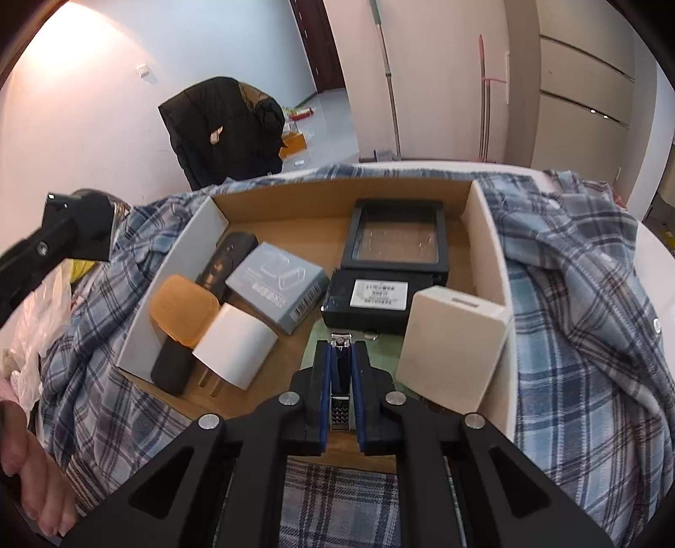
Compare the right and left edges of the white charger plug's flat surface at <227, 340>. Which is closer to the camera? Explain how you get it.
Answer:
Normal (right, down, forward): (-0.19, -0.57, -0.80)
Result: right
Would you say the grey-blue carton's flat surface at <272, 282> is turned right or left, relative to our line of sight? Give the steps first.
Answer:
Normal (right, down, forward): (-0.21, -0.59, -0.78)
Result: left
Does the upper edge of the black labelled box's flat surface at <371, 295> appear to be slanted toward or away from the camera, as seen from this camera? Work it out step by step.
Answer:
Normal (right, down, forward): (-0.19, -0.66, -0.73)
Result: away
